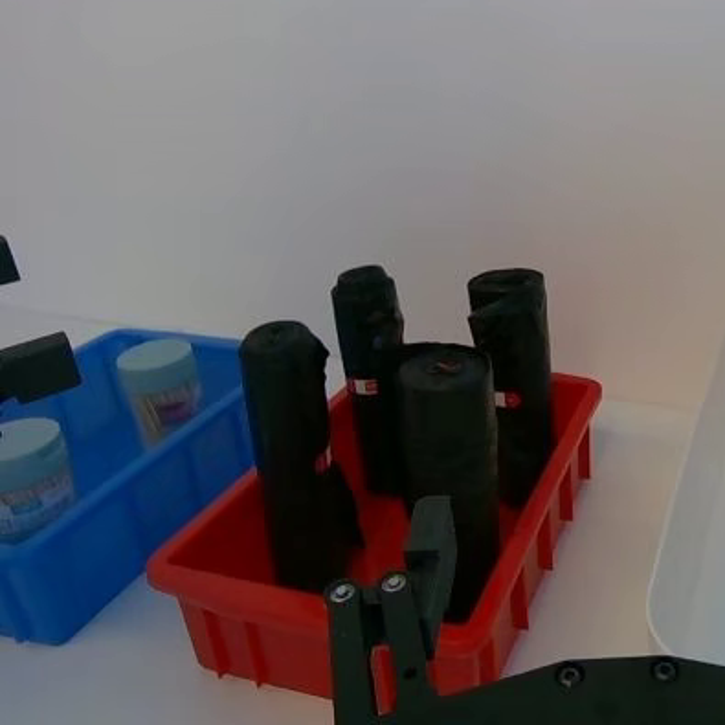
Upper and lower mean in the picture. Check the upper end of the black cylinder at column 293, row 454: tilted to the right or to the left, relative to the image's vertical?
left
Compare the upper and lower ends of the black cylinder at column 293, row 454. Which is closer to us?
upper
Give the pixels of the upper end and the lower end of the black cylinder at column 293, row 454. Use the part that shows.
column 265, row 323 and column 323, row 590
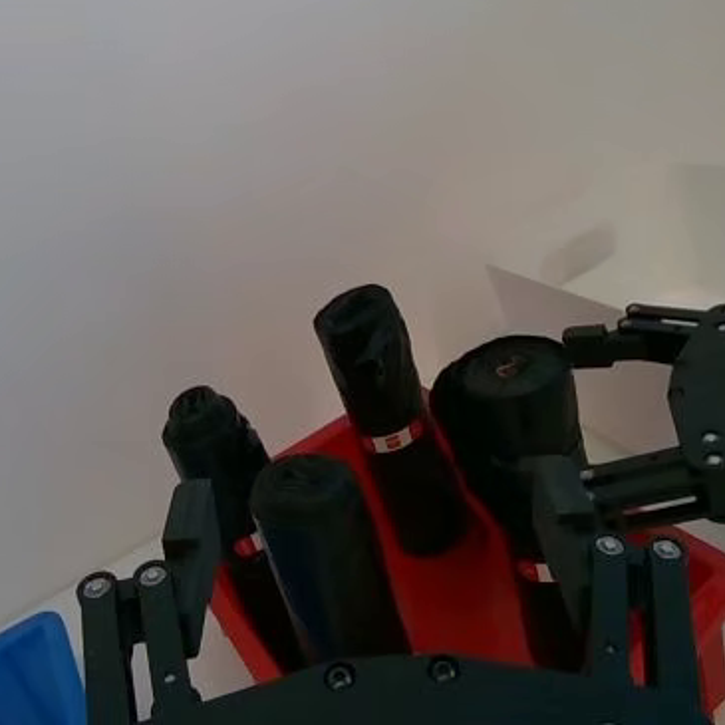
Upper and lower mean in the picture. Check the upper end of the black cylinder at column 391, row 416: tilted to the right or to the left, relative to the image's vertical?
left
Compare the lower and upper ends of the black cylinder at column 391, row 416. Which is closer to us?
upper
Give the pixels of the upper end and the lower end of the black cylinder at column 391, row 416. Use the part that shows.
column 347, row 290 and column 439, row 552
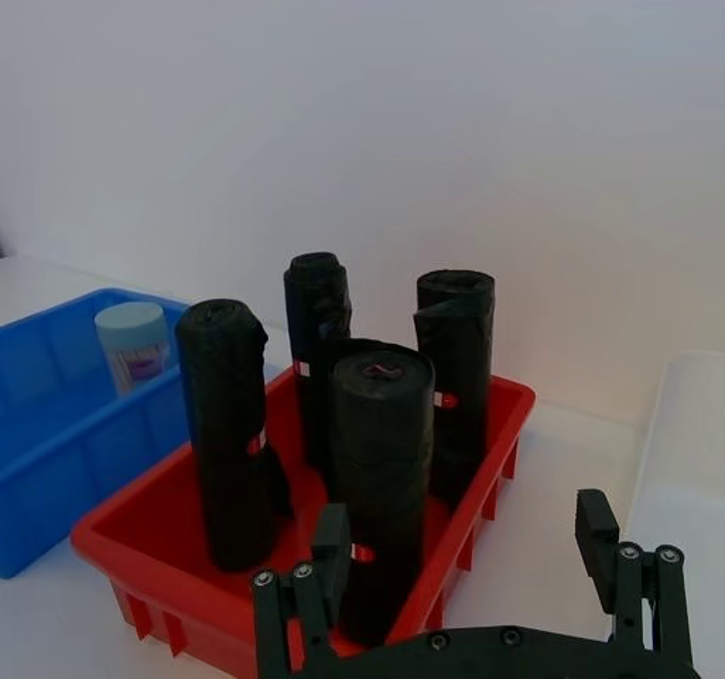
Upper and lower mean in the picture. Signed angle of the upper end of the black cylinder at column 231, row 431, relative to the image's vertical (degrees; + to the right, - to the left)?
-7
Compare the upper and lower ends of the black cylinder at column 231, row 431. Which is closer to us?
upper
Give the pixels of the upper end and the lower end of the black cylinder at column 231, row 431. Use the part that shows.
column 215, row 300 and column 250, row 569
